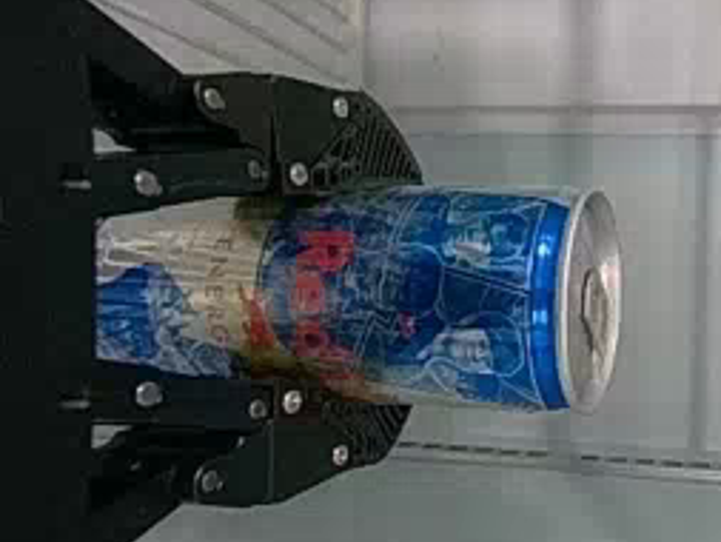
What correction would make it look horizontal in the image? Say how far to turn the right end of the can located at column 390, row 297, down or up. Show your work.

Ends: right column 620, row 305; left column 94, row 287
Result: Turn it up by 2 deg.

